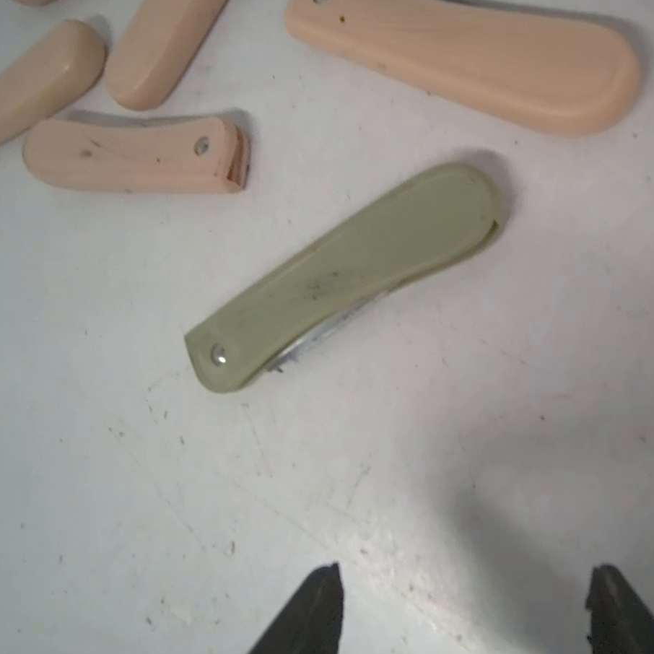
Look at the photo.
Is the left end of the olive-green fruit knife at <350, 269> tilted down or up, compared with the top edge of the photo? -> down
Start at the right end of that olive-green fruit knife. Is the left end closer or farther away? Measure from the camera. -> farther away
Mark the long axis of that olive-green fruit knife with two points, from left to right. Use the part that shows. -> <190, 369> and <493, 179>
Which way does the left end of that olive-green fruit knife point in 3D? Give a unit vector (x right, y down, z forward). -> (-0.74, 0.43, 0.51)
